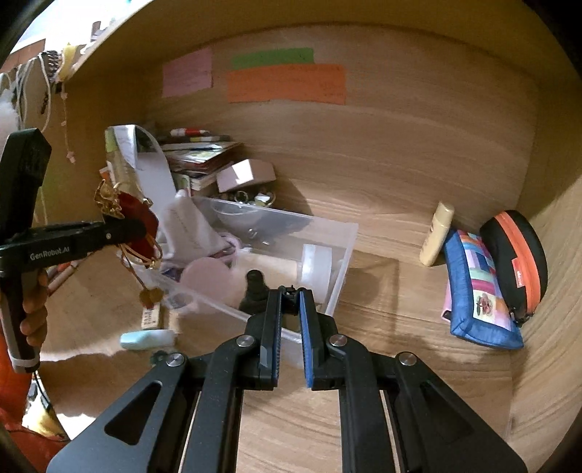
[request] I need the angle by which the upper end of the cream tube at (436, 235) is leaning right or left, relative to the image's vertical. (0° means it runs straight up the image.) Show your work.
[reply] Ends: upper (447, 203); lower (423, 265)
Result: Right by 21 degrees.
